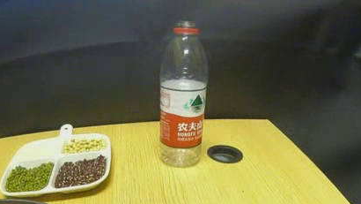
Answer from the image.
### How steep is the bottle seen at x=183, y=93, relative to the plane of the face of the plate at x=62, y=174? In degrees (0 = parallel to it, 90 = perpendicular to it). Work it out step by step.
Ends: upper x=185, y=21; lower x=179, y=166
Axis, lower to upper (right, down, forward): x=0.04, y=-0.99, z=-0.14
Other normal: x=0.03, y=-0.94, z=-0.34
Result: 78°

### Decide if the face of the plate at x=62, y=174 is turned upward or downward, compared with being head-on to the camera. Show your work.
Normal (right, down, forward): x=0.03, y=-0.94, z=-0.34
Result: Up

